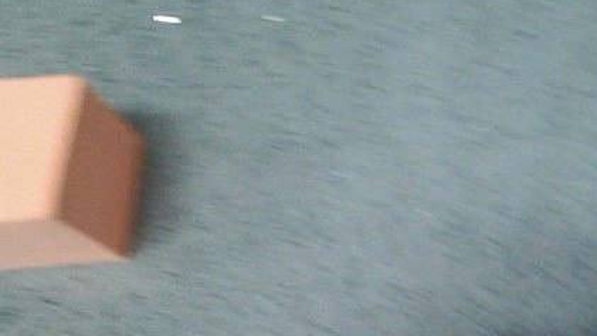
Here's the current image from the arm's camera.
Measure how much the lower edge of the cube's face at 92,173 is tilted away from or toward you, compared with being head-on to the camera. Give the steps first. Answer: Normal (right, down, forward): [0.97, -0.01, -0.25]
Result: 2 deg toward.
